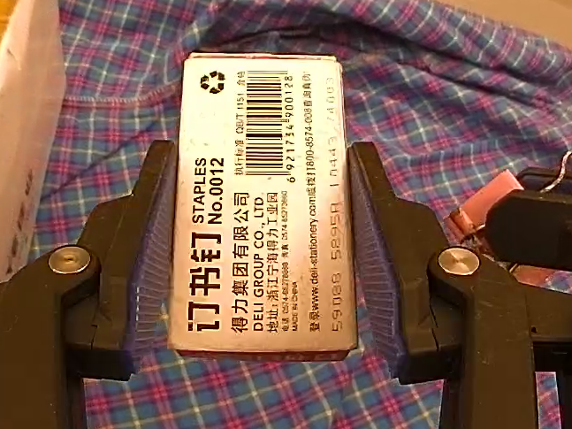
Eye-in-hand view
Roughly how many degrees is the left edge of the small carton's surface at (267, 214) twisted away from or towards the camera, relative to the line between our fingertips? 0 deg
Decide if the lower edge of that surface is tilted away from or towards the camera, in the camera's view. towards
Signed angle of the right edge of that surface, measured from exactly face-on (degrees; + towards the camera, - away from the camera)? -1
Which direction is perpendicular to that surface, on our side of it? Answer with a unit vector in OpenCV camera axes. x=0.05, y=-0.22, z=-0.97
